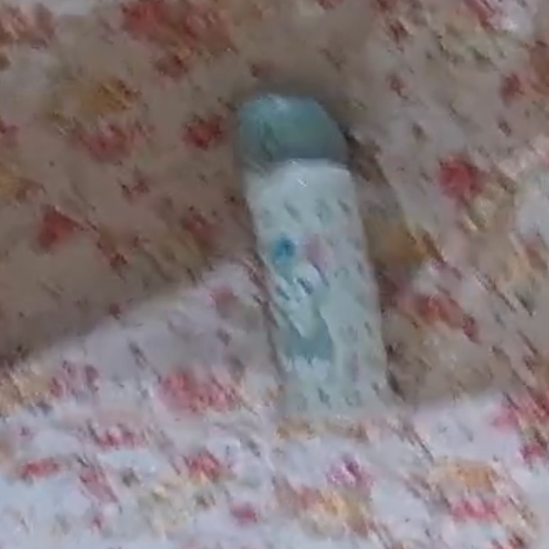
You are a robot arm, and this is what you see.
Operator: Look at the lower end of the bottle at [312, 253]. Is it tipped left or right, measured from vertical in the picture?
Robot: Right
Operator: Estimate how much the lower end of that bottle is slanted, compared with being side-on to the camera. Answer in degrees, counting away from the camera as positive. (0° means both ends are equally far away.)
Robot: -5
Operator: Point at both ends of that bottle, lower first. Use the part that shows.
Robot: [338, 417] and [277, 92]
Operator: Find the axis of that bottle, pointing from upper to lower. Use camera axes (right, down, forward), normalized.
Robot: (0.13, 0.99, -0.06)
